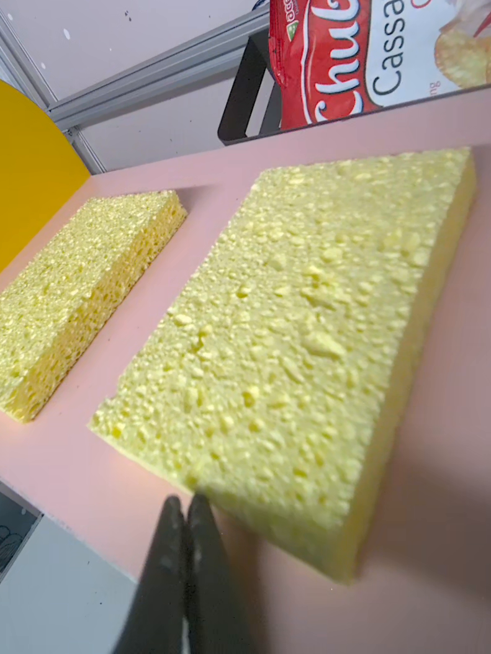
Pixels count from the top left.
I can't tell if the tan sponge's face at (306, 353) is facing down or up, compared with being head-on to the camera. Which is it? up
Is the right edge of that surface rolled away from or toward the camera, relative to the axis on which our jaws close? toward
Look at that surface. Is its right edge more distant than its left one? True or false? false
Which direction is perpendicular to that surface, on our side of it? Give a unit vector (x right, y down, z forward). x=-0.35, y=-0.61, z=-0.71
